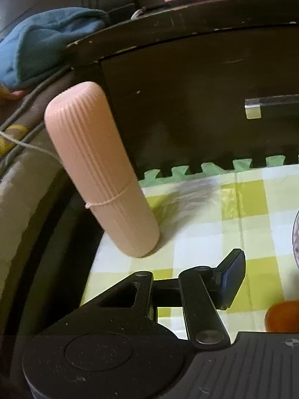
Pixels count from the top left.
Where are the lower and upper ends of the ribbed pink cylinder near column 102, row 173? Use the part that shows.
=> column 145, row 254 and column 70, row 87
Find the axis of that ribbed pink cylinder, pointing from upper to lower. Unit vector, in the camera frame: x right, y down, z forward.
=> x=0.32, y=0.72, z=0.61
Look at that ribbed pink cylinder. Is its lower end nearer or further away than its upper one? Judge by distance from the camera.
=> Further away
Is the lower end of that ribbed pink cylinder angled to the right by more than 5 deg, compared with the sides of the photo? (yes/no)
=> Yes
